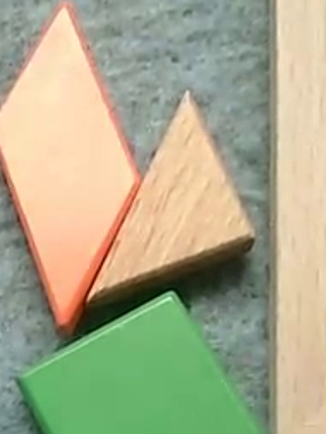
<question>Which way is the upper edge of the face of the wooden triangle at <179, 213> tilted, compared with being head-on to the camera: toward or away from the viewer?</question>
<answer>Away.</answer>
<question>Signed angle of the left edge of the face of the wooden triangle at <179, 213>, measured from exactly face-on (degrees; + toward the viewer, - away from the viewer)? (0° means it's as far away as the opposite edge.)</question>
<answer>1</answer>
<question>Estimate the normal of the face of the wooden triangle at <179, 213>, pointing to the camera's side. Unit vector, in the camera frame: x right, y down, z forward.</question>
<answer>[0.00, -0.43, -0.91]</answer>
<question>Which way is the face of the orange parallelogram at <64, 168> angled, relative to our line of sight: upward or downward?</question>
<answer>Up.</answer>
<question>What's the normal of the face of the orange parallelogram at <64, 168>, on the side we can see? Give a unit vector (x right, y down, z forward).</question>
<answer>[0.00, -0.43, -0.90]</answer>
